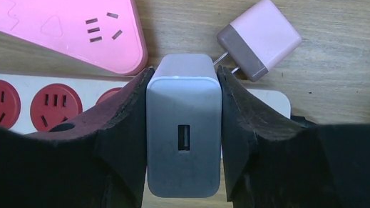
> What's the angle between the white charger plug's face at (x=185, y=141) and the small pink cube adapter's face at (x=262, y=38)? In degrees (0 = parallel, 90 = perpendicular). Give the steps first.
Normal (right, down, forward): (-0.07, 0.16, -0.98)
Other normal: (-0.07, 0.13, -0.99)
Result: 2°.
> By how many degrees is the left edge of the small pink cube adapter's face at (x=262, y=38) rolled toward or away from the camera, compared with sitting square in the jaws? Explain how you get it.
Normal (right, down, forward): (-0.07, 0.13, -0.99)
Line between the fingertips: (1.00, -0.01, -0.05)
Result: 1° away.
